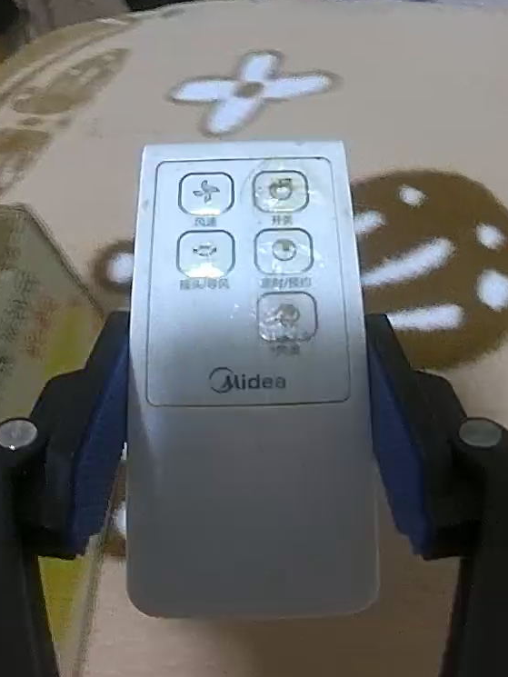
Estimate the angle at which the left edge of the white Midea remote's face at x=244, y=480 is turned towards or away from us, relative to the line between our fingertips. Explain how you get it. Normal (right, down, forward): x=-0.05, y=-0.08, z=-1.00
Line between the fingertips: x=1.00, y=0.00, z=0.01
Result: Away by 4 degrees
